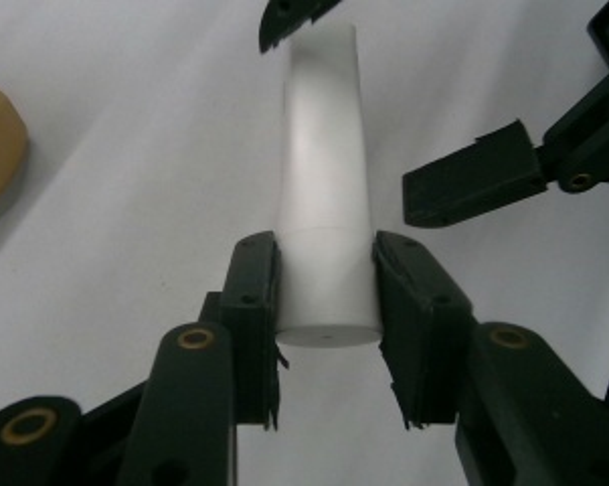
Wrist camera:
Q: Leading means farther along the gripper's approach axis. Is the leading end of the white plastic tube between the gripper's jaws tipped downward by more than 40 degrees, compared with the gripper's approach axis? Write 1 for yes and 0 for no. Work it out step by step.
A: Ends: upper (321,26); lower (330,347)
Axis, lower to upper (right, down, forward): (-0.01, -0.93, 0.37)
Fingers: (-0.05, -0.30, 0.95)
Result: 0
